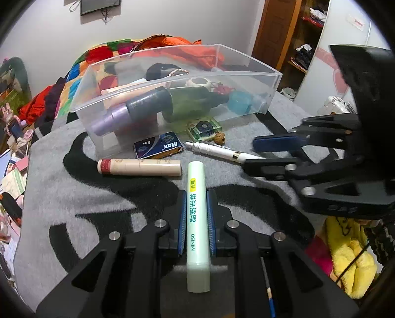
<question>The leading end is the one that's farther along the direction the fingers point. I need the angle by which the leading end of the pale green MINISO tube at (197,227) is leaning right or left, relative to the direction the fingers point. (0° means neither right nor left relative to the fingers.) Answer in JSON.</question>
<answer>{"direction": "left", "degrees": 2}</answer>
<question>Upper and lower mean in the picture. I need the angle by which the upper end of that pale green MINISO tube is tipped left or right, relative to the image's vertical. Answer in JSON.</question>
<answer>{"direction": "left", "degrees": 2}</answer>
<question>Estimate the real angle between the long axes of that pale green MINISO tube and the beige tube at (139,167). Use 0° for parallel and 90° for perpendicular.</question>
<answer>87°</answer>
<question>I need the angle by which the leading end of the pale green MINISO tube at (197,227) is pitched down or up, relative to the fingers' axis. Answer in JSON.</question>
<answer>{"direction": "up", "degrees": 28}</answer>
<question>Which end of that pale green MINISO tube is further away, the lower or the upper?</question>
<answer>the upper end</answer>
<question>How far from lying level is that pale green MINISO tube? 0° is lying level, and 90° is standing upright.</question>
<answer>7°</answer>
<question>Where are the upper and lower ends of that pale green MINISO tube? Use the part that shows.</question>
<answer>(195,161) and (200,293)</answer>
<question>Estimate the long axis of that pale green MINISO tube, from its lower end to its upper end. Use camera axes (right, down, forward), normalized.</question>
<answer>(-0.03, -0.70, 0.71)</answer>
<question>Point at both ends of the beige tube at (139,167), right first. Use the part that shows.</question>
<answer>(181,169) and (97,165)</answer>
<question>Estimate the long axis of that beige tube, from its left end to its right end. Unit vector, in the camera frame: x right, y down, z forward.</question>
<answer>(0.99, 0.03, 0.14)</answer>
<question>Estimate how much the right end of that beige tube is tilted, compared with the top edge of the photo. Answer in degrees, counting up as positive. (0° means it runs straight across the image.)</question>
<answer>-2</answer>
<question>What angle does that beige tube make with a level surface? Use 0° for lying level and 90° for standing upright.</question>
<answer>2°</answer>
